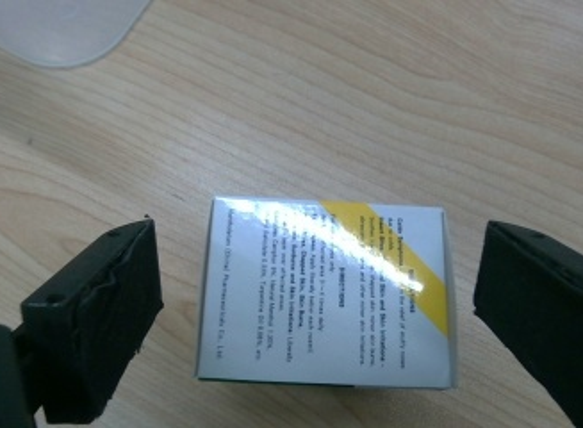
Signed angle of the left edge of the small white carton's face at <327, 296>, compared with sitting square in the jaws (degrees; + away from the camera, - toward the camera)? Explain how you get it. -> Normal (right, down, forward): x=0.06, y=-0.24, z=-0.97
Line between the fingertips: x=1.00, y=0.01, z=0.03
Result: -2
